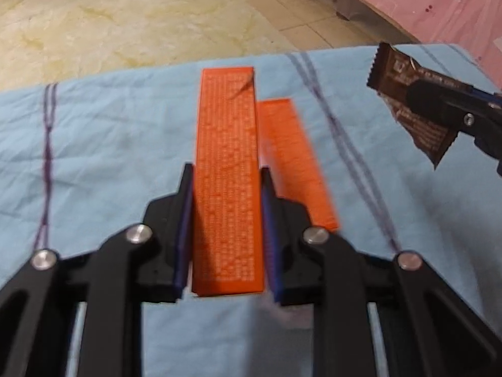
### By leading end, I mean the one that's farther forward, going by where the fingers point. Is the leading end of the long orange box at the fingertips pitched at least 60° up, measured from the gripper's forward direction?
No

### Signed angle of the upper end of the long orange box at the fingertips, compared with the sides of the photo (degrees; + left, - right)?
0

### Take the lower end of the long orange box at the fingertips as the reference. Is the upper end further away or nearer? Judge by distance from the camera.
Further away

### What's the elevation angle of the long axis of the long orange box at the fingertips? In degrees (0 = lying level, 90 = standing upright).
9°

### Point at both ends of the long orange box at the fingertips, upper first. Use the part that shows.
(227, 67) and (228, 296)

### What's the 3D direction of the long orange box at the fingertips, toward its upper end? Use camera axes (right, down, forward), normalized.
(-0.04, -0.95, 0.32)

